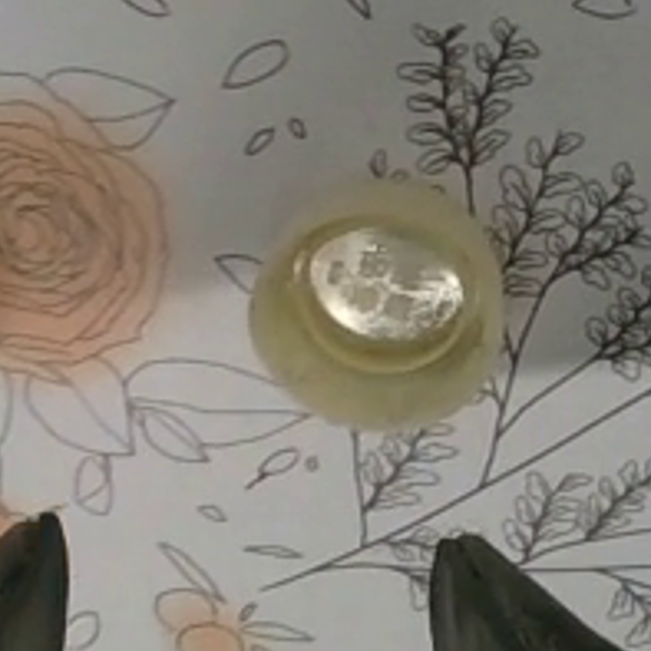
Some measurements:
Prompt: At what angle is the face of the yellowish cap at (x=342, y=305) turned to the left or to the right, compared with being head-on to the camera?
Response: left by 10°

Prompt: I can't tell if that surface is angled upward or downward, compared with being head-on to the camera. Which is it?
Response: down

